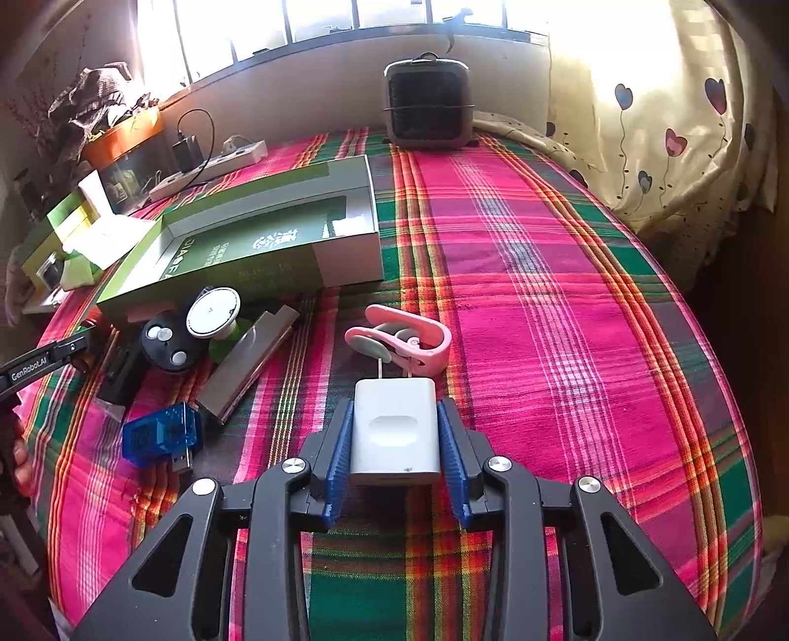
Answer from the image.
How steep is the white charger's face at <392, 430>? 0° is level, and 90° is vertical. 3°
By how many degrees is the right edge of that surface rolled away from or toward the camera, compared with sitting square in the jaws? toward by 3°
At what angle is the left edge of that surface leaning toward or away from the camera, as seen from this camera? away by 3°
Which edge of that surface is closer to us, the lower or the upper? lower
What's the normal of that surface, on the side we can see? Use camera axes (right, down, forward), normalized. [-0.04, -0.64, -0.77]
